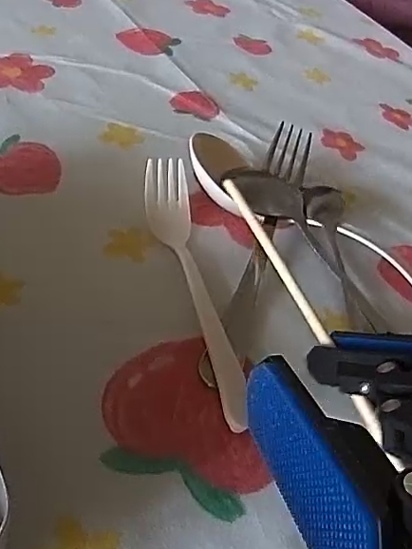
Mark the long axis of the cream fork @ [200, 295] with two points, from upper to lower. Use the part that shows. [148, 160] and [246, 430]
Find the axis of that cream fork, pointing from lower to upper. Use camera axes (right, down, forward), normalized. x=-0.29, y=-0.73, z=0.61
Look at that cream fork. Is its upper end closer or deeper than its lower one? Deeper
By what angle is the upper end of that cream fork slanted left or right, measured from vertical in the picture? 20° left
